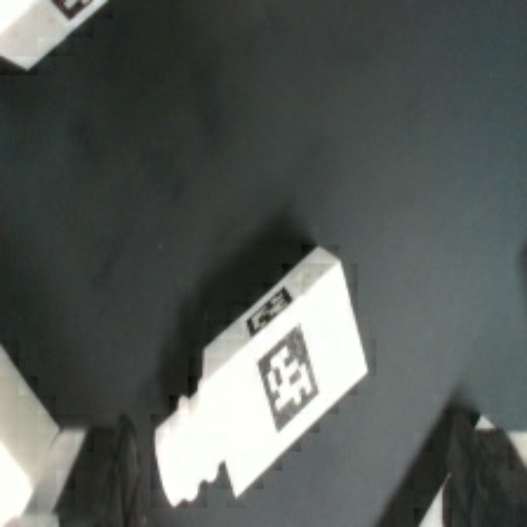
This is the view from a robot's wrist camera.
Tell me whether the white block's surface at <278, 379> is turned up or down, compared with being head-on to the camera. Down.
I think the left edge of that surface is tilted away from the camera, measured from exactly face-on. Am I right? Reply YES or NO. NO
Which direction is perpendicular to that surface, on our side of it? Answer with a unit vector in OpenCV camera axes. x=0.13, y=0.11, z=-0.98
